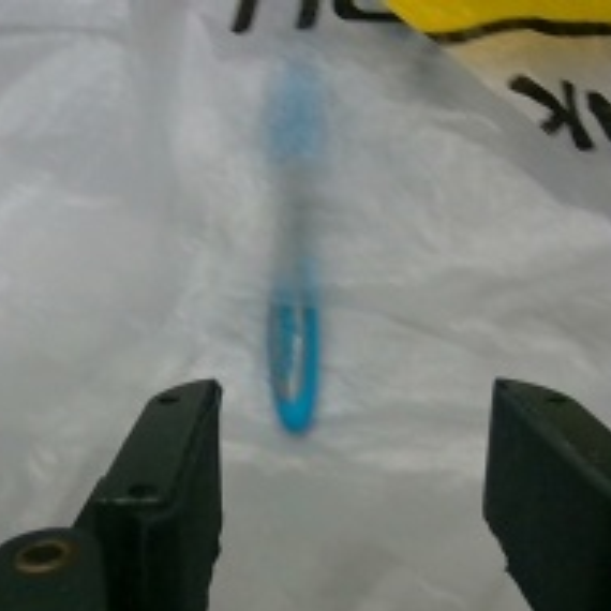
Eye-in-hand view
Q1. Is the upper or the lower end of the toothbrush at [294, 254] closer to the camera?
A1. The lower end

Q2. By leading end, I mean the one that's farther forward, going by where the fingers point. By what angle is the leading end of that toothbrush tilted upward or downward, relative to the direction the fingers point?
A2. Upward by 45 degrees

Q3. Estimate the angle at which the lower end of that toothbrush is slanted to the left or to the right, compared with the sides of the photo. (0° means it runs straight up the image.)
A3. 0 degrees

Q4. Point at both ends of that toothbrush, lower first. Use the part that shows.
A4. [292, 432] and [295, 59]

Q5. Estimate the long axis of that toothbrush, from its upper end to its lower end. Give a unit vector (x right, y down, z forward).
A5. (0.00, 0.83, -0.56)

